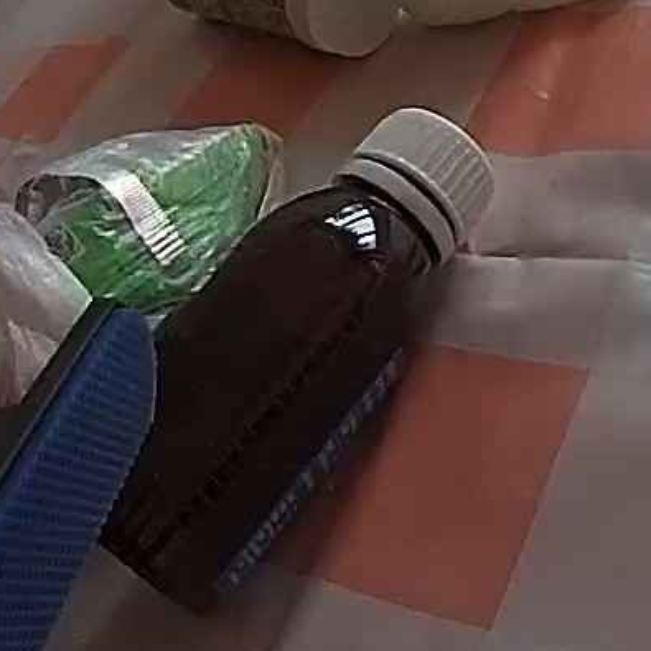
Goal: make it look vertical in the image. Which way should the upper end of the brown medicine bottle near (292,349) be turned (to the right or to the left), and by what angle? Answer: turn it 33° left
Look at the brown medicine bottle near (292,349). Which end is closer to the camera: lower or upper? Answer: lower
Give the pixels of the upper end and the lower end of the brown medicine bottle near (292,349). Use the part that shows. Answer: (445,116) and (141,580)
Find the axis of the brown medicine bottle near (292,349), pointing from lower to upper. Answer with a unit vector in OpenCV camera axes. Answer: [0.51, -0.79, 0.34]
